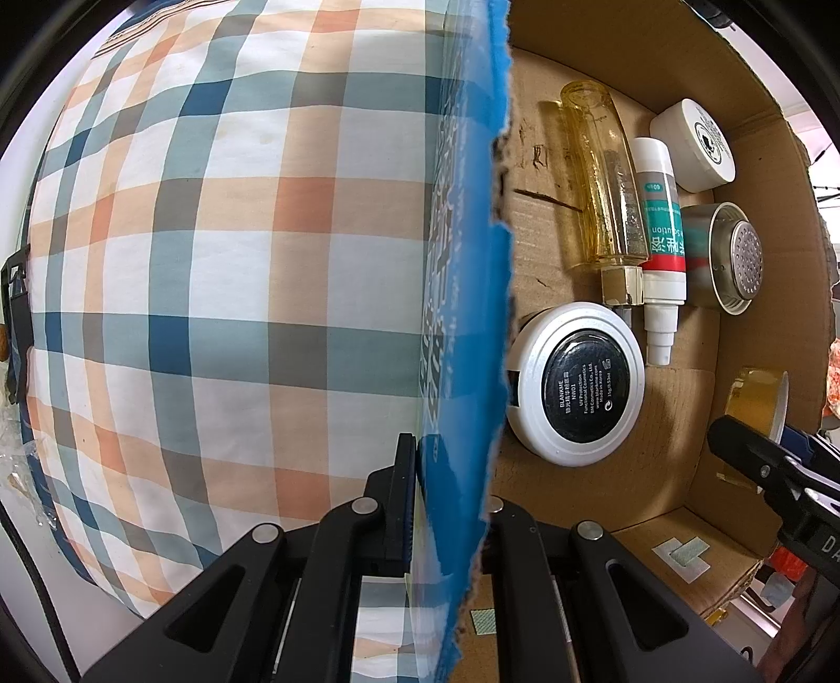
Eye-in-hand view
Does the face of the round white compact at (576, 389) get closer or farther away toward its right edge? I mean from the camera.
Farther away.
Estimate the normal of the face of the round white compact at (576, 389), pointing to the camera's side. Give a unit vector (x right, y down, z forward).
[0.11, -0.03, -0.99]
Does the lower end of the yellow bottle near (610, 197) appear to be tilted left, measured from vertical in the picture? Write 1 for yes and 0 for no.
0
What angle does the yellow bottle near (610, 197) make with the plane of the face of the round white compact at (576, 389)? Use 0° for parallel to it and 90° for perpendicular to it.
3°.
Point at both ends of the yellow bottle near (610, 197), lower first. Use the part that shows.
(620, 319) and (581, 80)
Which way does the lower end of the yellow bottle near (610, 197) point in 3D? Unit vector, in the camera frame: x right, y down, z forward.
[0.00, 1.00, 0.03]
